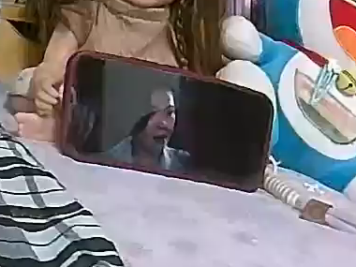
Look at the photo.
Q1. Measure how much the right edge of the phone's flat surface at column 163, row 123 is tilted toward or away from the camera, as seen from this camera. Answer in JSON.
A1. {"direction": "away", "degrees": 24}

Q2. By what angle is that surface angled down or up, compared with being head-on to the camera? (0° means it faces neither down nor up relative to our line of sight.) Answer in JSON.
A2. {"direction": "down", "degrees": 6}

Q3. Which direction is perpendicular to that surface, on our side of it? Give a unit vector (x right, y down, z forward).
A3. (0.41, 0.11, -0.90)

